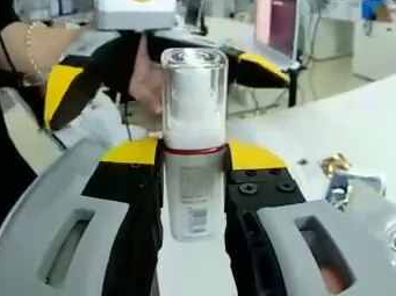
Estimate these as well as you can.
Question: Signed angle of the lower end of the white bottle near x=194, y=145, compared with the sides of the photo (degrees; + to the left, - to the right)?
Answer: -1

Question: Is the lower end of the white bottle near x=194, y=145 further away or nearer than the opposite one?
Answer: further away

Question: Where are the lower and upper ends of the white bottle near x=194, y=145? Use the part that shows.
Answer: x=197, y=240 and x=193, y=48

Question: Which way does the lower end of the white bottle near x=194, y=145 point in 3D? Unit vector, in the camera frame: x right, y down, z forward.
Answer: x=0.01, y=0.87, z=0.49

